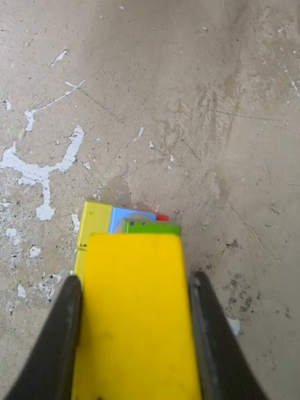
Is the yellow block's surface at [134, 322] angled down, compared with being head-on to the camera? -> no
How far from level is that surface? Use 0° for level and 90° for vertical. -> 35°
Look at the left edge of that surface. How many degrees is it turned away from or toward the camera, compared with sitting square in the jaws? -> 3° away
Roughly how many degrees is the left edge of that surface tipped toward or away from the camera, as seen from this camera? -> 2° away
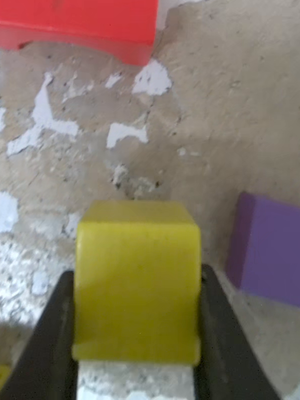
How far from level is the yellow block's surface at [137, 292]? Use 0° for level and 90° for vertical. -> 5°
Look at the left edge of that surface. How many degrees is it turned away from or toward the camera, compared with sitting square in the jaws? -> 3° away
